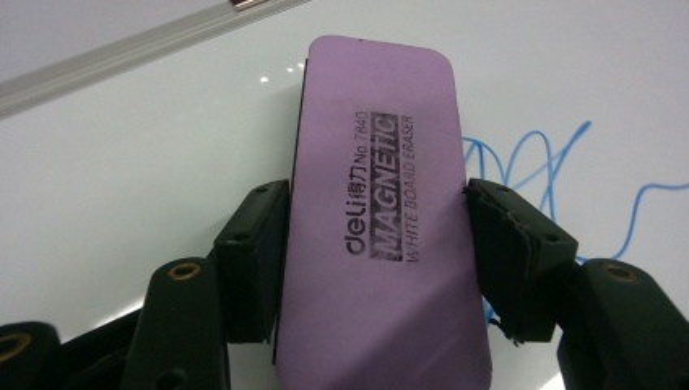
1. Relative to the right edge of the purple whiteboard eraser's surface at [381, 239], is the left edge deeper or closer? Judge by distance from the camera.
closer
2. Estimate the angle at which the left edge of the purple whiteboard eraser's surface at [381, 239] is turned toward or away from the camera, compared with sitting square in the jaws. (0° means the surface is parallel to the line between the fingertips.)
toward by 7 deg
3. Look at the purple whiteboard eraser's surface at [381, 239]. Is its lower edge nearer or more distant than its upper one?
nearer
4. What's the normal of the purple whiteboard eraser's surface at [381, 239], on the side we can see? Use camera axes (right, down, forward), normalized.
[0.12, -0.39, -0.91]
